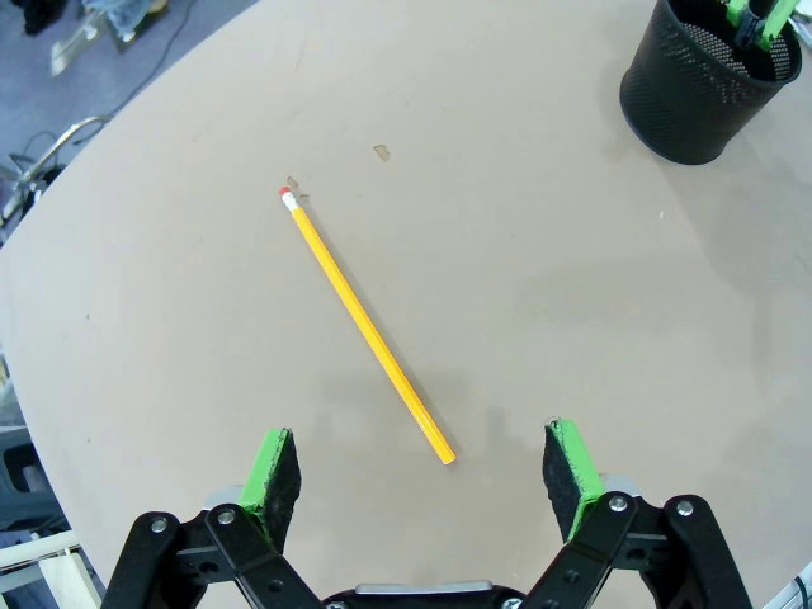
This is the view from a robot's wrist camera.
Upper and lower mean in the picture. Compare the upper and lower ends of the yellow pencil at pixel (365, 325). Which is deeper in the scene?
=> The upper end.
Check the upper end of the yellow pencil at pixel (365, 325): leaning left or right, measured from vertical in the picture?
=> Left.
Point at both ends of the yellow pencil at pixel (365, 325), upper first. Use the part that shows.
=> (283, 187) and (450, 462)
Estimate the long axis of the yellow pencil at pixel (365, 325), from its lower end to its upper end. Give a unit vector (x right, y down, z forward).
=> [-0.53, -0.83, 0.18]
